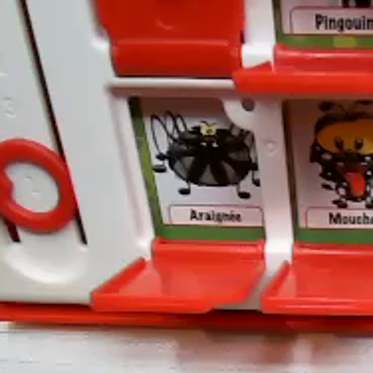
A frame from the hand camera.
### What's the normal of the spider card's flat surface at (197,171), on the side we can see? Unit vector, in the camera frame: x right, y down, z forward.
x=-0.33, y=0.29, z=-0.90

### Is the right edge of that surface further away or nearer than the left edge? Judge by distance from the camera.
nearer

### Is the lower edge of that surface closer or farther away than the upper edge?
farther away

